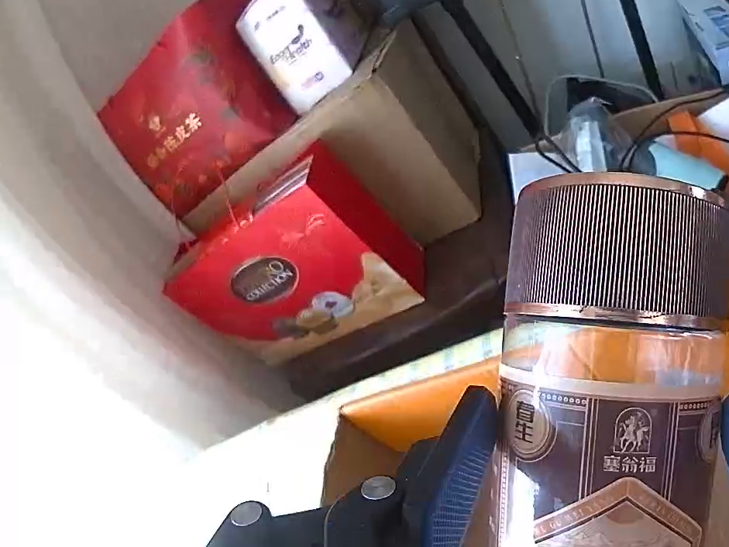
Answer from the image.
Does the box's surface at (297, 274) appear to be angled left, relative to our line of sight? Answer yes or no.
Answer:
yes
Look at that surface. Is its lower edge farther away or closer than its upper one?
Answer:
farther away
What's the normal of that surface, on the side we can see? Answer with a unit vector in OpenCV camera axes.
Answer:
(-0.08, 0.75, -0.66)
